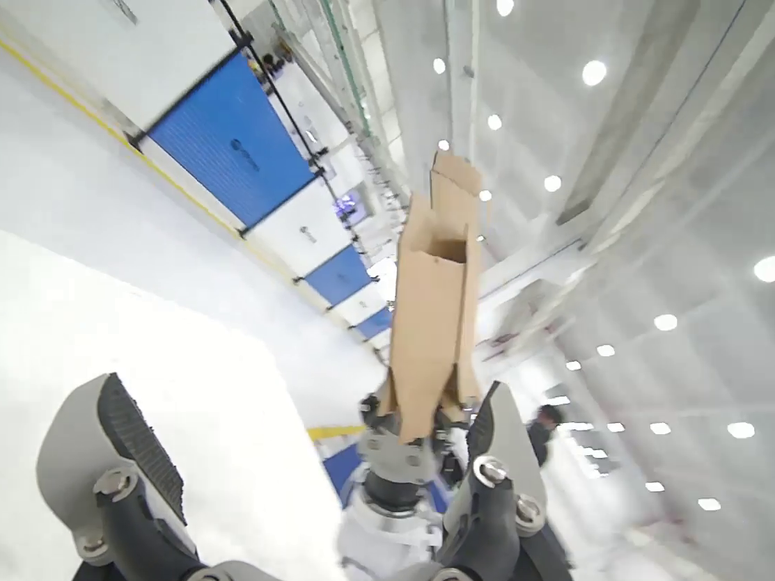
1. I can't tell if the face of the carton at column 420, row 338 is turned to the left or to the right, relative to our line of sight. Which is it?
to the right
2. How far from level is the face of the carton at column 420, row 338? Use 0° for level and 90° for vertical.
61°
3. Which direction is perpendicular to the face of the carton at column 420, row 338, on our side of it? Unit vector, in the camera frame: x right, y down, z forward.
(0.58, -0.01, -0.81)
